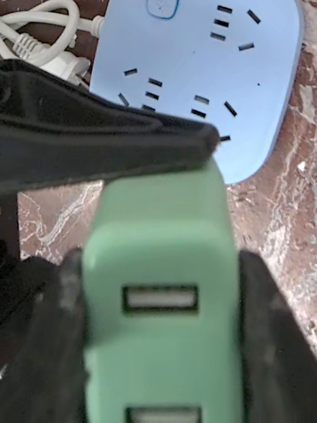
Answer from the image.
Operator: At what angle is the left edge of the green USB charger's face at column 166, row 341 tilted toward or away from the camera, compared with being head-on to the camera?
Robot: 2 deg away from the camera
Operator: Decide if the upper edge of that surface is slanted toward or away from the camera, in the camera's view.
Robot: Toward the camera
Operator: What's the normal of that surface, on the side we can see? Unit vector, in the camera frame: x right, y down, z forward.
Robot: x=-0.04, y=0.39, z=-0.92
